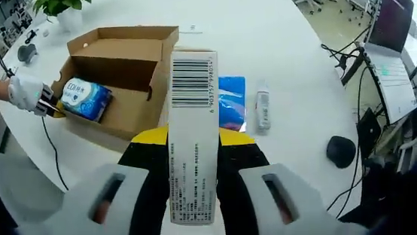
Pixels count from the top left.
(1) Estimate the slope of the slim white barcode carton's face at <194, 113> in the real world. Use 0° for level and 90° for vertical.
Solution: 29°
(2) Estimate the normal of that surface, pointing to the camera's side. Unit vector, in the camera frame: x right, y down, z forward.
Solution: x=0.15, y=0.08, z=-0.99
